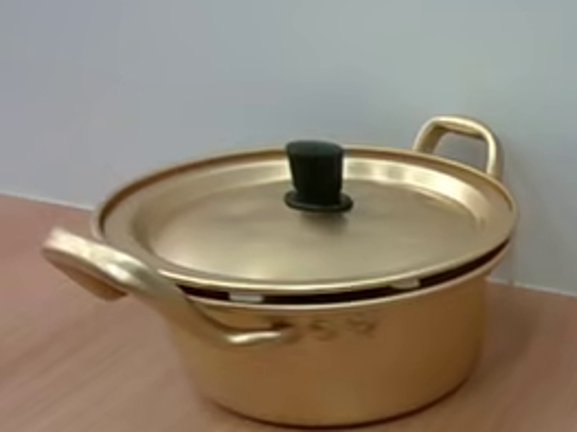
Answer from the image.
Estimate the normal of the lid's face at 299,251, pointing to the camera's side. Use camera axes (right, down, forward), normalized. (-0.12, -0.94, -0.33)
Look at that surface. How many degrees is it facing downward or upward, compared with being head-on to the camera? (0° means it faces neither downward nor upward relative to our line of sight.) 68° up
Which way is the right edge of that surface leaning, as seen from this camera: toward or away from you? Toward
